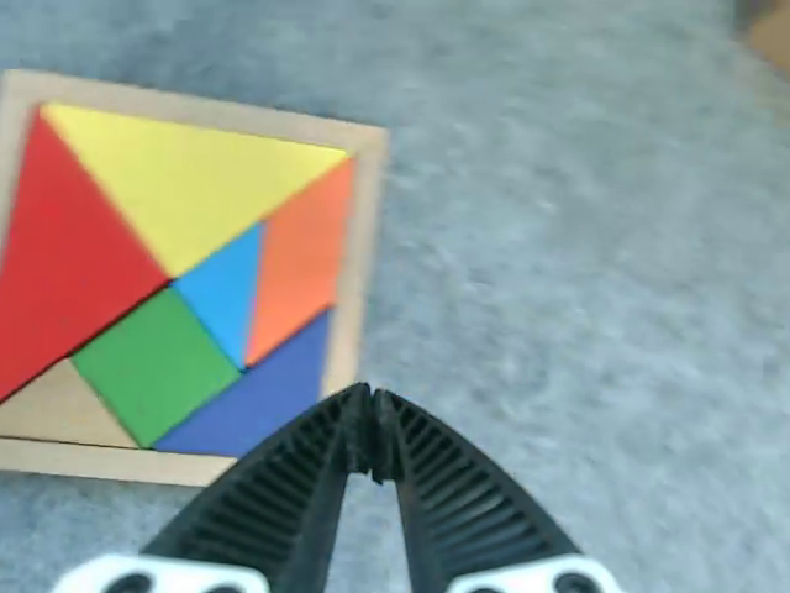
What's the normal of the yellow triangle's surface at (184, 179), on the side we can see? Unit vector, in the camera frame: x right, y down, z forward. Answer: [0.12, -0.14, -0.98]
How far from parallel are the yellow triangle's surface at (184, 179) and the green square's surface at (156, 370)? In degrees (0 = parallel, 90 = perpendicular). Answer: 4°
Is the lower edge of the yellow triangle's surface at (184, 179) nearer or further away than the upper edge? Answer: nearer
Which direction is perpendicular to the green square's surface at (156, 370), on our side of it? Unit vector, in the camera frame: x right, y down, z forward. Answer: [0.09, -0.08, -0.99]
